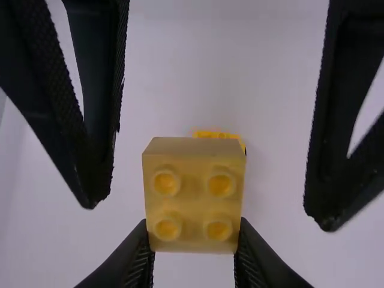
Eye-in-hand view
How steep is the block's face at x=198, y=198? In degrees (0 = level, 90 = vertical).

20 deg

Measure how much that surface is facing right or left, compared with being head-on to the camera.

0 deg

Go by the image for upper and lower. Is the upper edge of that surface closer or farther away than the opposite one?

closer

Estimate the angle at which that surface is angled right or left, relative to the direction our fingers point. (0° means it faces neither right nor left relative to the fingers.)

1 deg left

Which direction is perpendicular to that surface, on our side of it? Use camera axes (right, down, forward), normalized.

[-0.03, 0.25, -0.97]

